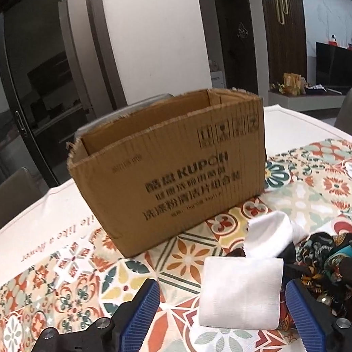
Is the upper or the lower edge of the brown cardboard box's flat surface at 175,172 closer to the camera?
Upper.
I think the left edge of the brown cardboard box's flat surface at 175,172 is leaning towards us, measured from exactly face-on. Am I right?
Yep.
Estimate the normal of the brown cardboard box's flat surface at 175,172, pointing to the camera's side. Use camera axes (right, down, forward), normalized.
(0.33, 0.43, -0.84)
